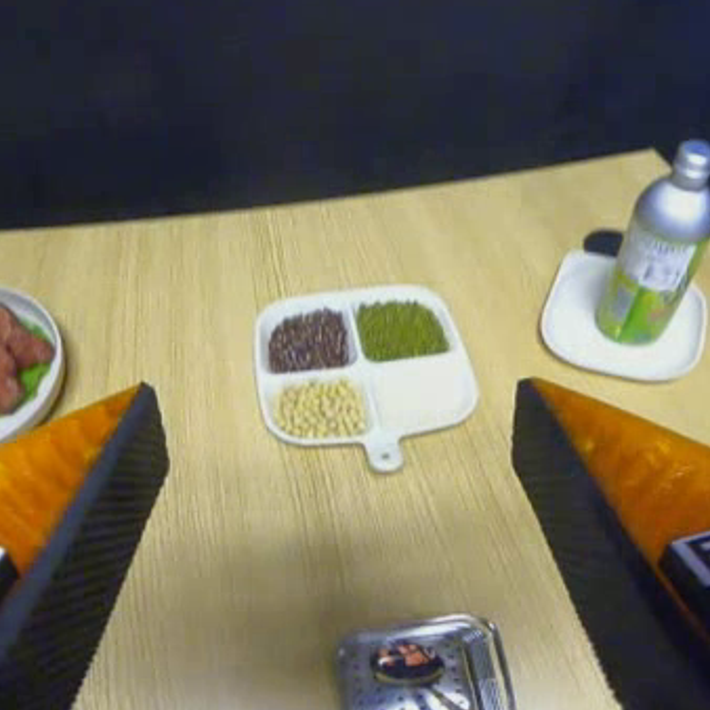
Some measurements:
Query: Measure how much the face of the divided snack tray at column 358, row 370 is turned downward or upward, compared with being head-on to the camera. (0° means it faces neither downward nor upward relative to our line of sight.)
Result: 35 degrees up
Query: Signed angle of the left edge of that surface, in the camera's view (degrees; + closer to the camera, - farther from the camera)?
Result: -4
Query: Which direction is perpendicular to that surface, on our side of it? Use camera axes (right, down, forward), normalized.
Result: (-0.06, -0.59, -0.80)
